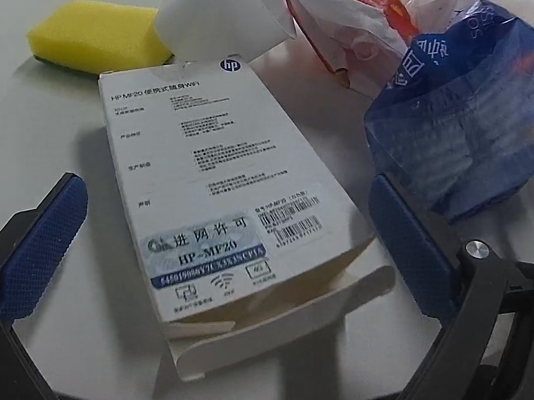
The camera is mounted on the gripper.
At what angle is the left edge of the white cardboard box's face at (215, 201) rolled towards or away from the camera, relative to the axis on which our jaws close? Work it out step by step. Normal (right, down, forward): [0.17, -0.55, -0.82]
Line between the fingertips: [0.99, -0.02, 0.13]
Result: 4 degrees towards
